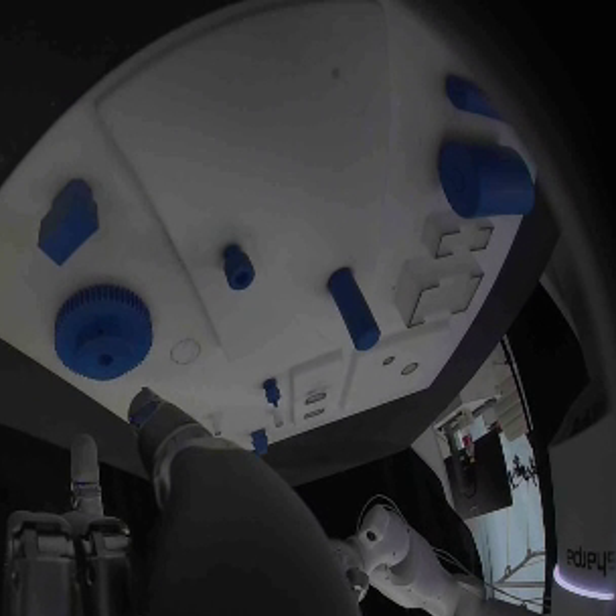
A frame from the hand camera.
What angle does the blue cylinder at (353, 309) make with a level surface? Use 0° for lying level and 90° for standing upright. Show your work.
Ends: upper (335, 271); lower (370, 347)
Axis, lower to upper (right, down, forward): (-0.40, -0.78, 0.48)
Up: (0.36, 0.76, -0.55)
Result: 85°
